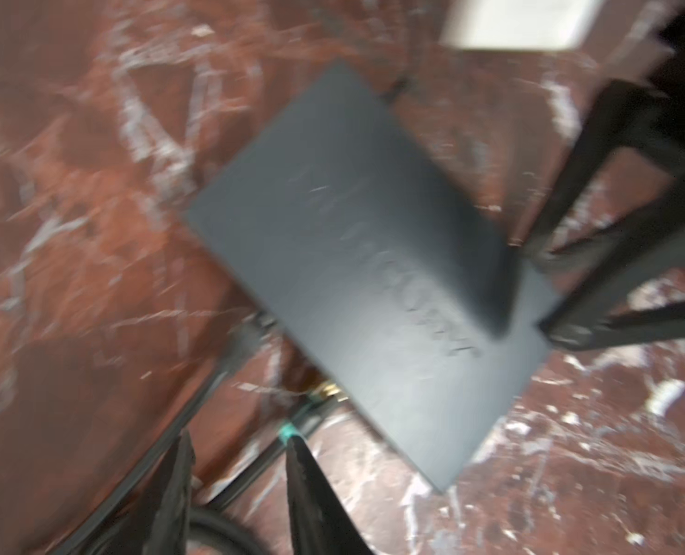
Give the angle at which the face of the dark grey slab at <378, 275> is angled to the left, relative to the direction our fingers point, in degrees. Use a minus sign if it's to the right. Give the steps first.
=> Normal (right, down, forward): (0.41, -0.08, -0.91)
Fingers: (-0.29, -0.45, 0.84)
Result: -6
